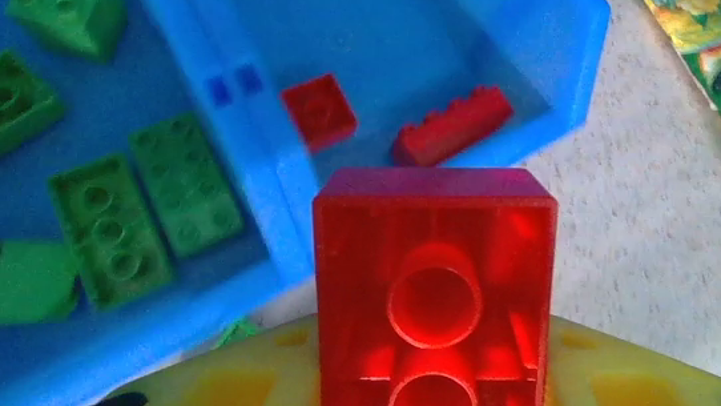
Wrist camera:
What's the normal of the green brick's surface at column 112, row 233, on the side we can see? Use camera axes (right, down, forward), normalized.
(0.11, -0.18, -0.98)
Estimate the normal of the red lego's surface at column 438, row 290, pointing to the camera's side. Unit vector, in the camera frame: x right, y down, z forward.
(-0.09, 0.18, -0.98)
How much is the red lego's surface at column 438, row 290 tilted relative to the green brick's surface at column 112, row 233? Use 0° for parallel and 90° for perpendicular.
23 deg
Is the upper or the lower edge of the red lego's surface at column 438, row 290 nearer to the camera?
Upper
